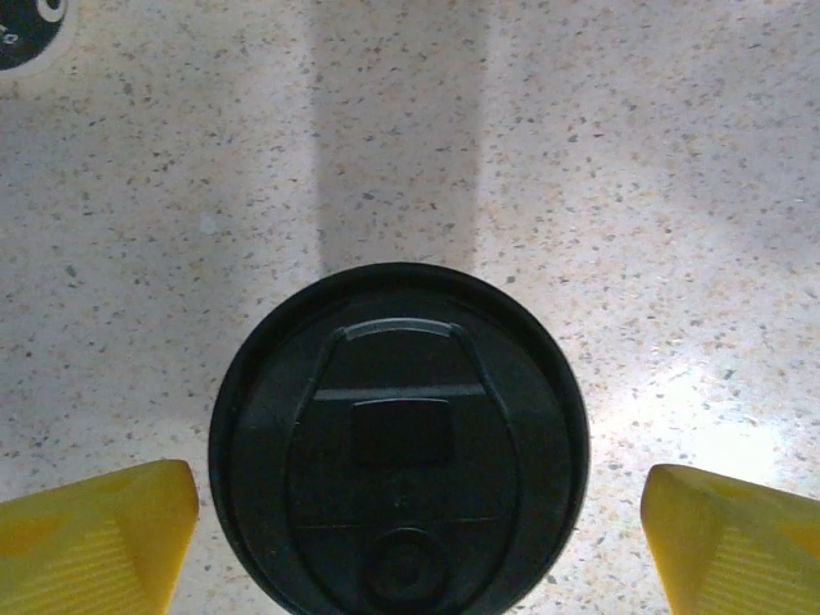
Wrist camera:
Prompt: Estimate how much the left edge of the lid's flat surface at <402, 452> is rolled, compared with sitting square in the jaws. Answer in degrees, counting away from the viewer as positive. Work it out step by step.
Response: Normal (right, down, forward): x=0.06, y=0.01, z=-1.00
Line between the fingertips: x=1.00, y=0.00, z=-0.02
Result: -5

